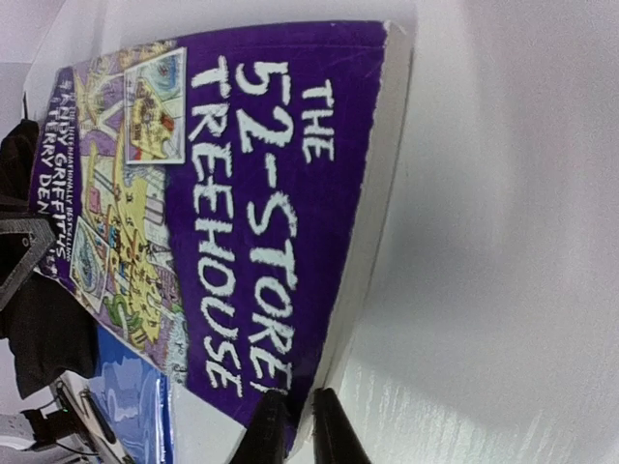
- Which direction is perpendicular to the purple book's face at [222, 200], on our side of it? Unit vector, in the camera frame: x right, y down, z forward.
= x=-0.47, y=0.13, z=-0.87
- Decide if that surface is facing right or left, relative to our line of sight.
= Left
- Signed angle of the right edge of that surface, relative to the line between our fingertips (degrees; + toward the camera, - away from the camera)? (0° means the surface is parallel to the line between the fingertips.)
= 29
